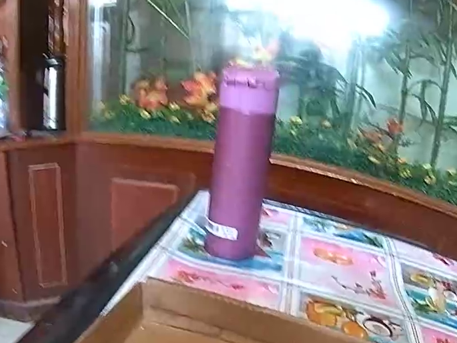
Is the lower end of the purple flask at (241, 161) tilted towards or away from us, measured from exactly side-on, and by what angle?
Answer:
11 deg away from us.
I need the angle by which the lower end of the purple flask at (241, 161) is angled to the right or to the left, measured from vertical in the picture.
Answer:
6 deg to the left.
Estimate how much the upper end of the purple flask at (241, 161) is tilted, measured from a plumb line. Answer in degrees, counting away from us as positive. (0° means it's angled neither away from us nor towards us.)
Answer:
0
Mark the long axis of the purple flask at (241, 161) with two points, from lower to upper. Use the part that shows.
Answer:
(229, 259) and (249, 64)
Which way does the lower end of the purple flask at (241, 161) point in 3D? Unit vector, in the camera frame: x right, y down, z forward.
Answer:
(-0.11, 0.97, 0.21)
